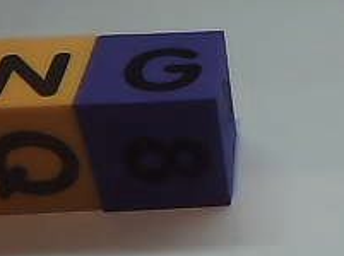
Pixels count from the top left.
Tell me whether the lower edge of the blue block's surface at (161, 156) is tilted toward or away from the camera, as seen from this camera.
away
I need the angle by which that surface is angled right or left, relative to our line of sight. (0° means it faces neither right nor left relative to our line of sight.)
7° left
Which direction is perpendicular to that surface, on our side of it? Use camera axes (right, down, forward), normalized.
[-0.10, 0.56, -0.82]
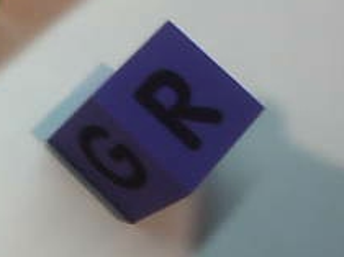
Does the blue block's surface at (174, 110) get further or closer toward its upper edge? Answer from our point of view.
further
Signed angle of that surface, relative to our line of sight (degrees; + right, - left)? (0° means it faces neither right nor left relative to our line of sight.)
29
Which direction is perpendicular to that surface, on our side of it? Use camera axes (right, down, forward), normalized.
[0.45, -0.35, -0.82]
